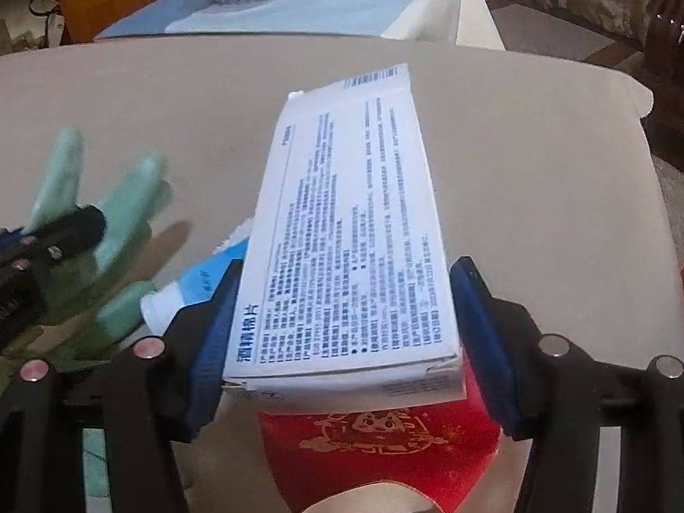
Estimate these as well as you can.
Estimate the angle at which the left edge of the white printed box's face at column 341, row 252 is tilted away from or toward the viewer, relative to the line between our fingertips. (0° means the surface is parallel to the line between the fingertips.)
16 deg away
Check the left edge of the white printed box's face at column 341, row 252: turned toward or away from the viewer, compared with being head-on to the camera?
away
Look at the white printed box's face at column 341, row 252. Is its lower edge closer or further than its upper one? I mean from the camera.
closer
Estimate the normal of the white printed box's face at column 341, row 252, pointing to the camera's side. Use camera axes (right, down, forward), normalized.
(-0.28, -0.56, -0.78)
